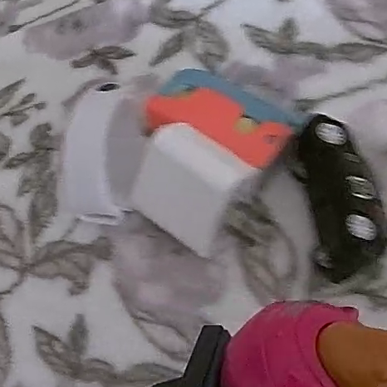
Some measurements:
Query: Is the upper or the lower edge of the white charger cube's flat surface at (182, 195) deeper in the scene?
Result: The lower edge.
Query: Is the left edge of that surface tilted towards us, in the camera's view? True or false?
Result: False.
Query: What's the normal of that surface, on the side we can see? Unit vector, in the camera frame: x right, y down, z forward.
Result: x=-0.52, y=0.23, z=-0.82
